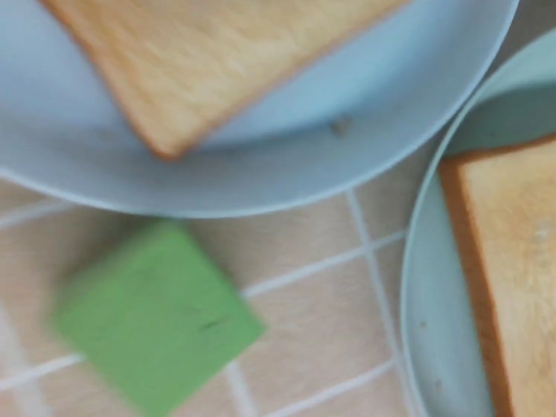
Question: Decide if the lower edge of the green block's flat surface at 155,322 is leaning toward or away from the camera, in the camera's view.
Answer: away from the camera

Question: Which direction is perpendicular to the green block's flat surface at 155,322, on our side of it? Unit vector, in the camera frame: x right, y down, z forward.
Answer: x=0.18, y=0.18, z=-0.97

